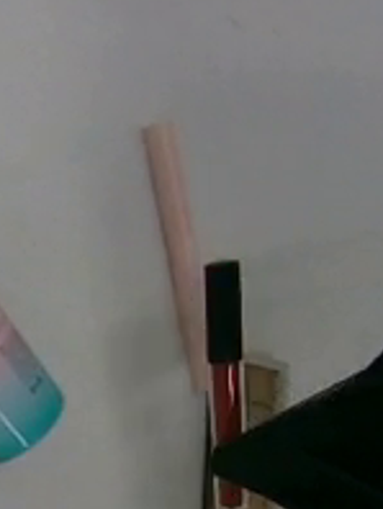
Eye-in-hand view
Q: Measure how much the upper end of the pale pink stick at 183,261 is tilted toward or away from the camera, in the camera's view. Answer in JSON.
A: {"direction": "toward", "degrees": 2}
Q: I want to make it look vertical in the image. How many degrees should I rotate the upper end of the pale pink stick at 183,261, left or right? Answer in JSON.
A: {"turn": "right", "degrees": 9}
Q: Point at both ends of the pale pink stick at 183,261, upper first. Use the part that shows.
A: 160,123 and 204,392
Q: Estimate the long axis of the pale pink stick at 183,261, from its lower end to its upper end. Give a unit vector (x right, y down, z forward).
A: [-0.20, -0.98, -0.03]
